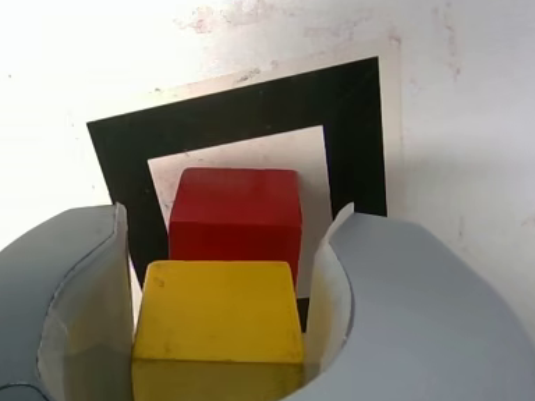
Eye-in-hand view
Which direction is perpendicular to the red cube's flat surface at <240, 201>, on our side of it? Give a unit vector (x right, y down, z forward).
(0.06, -0.89, -0.46)
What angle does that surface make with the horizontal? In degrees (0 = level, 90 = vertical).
89 deg
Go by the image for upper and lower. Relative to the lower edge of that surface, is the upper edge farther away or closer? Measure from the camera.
farther away
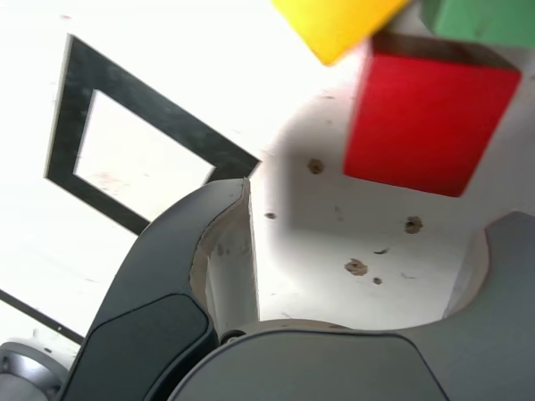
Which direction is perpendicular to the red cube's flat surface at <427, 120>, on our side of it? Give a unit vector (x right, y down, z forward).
(-0.21, 0.53, -0.82)
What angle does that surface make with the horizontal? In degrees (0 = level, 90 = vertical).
1 deg
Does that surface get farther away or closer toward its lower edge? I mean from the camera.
farther away
